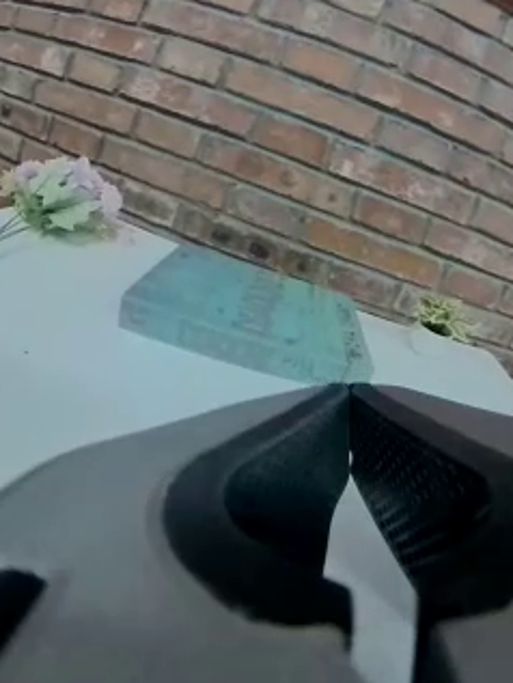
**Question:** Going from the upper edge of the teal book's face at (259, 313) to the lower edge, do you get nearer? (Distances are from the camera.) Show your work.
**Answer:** Normal (right, down, forward): x=0.26, y=-0.77, z=-0.58
Result: yes

